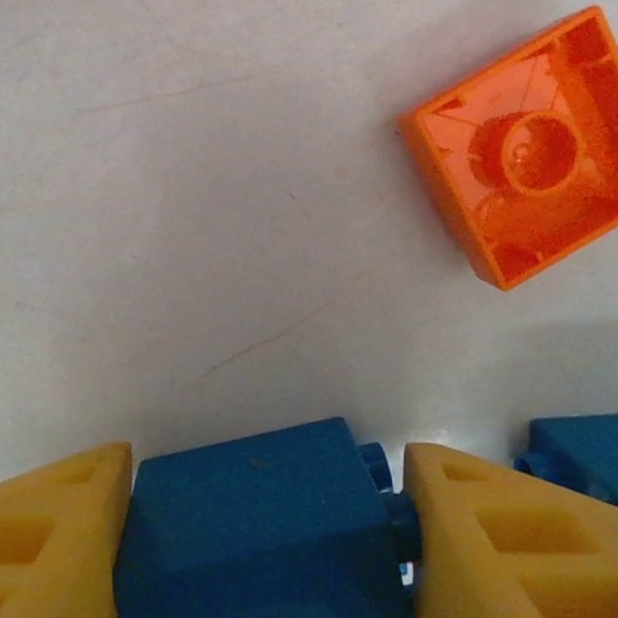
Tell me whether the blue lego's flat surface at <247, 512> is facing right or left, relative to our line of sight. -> left
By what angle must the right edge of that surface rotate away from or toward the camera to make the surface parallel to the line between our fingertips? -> turn it 8° away from the camera
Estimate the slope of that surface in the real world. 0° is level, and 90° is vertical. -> 88°
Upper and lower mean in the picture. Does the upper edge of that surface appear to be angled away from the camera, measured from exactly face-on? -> yep
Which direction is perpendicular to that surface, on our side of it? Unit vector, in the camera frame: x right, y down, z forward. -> (-0.13, -0.94, -0.31)
